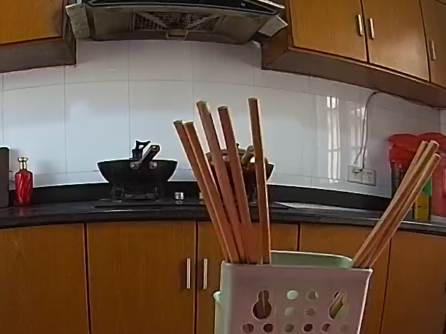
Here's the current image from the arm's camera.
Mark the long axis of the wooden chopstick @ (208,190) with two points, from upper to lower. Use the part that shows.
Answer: (181,118) and (234,263)
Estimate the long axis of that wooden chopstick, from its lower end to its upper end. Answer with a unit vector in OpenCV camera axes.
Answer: (-0.29, -0.91, -0.30)
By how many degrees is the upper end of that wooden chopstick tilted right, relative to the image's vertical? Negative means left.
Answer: -20
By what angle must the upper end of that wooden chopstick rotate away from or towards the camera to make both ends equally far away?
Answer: turn it away from the camera by 20 degrees
